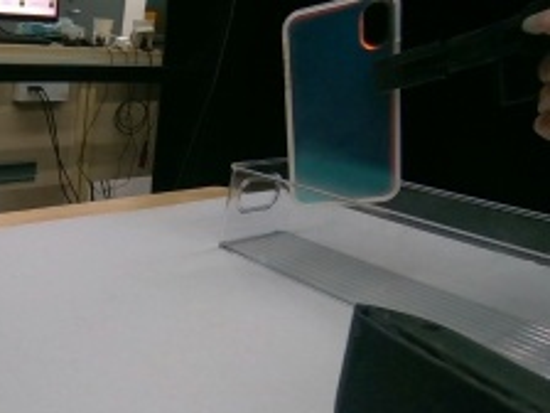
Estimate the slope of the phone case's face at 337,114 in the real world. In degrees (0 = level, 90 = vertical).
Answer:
84 deg.
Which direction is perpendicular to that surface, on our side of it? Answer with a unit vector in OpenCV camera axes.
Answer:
(0.00, 0.16, -0.99)
